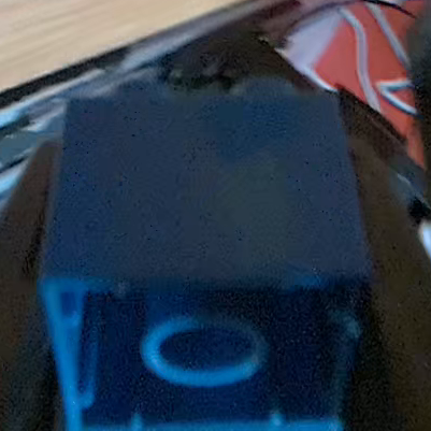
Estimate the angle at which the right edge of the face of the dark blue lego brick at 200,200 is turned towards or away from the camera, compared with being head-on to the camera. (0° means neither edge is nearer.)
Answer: Away by 5°
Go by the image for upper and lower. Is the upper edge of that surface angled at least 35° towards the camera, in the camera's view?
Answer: No
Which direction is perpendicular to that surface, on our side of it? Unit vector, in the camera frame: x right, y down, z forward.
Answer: [0.09, -0.36, -0.93]
